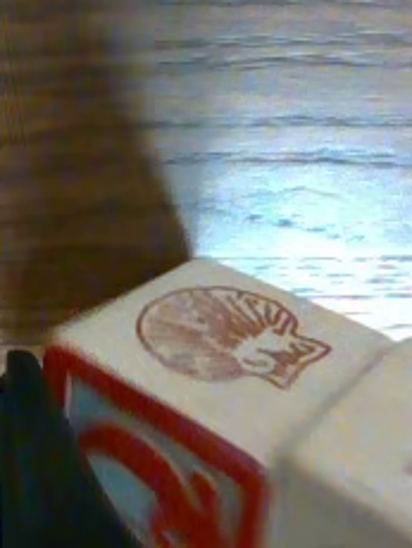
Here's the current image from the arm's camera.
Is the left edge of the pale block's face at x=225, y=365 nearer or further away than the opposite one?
nearer
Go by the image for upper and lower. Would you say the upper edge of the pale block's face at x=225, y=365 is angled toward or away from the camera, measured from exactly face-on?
away from the camera
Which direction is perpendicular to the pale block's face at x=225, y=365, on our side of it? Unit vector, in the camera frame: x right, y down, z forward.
x=0.10, y=-0.87, z=-0.49
